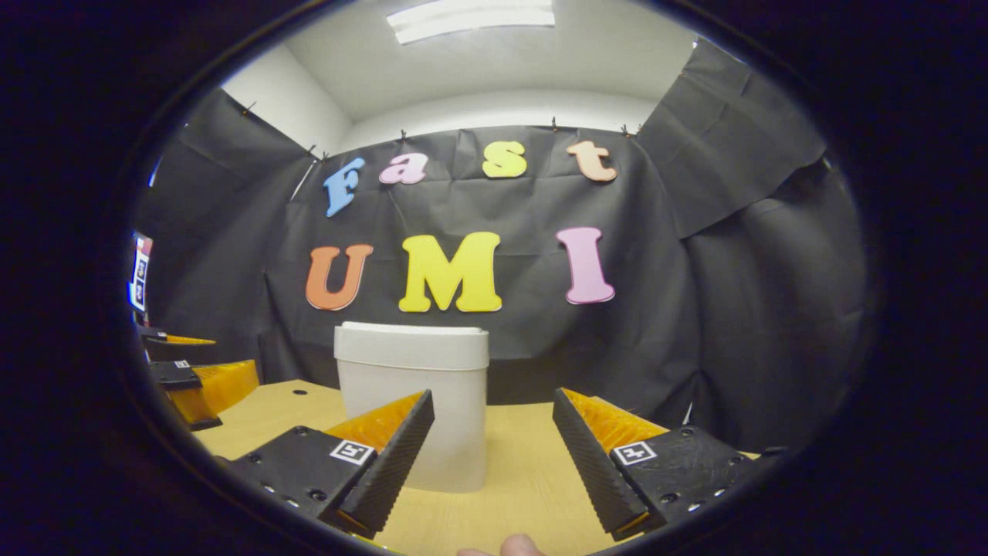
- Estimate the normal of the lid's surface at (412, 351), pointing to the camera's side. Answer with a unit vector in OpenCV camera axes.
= (0.10, -0.20, -0.97)
